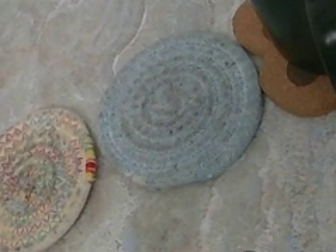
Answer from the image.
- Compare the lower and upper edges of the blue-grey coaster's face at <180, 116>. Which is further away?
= Upper.
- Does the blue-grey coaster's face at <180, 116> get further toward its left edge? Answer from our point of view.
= Yes.
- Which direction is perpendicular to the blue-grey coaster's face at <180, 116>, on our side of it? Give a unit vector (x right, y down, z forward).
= (-0.44, -0.45, -0.78)
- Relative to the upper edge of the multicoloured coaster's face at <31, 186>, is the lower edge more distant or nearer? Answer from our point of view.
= Nearer.
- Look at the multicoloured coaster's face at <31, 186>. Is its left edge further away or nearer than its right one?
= Further away.
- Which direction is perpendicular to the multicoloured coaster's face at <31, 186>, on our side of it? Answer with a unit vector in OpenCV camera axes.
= (-0.43, -0.47, -0.77)
